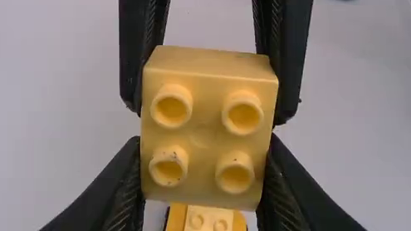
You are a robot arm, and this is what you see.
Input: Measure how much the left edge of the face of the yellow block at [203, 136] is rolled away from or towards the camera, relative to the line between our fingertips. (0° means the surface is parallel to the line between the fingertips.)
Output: Away from the camera by 2°.
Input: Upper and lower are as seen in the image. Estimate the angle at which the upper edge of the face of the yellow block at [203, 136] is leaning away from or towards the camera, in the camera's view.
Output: Towards the camera by 31°.
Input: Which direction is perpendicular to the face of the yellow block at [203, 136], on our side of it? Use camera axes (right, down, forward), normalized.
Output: (-0.03, 0.46, -0.89)
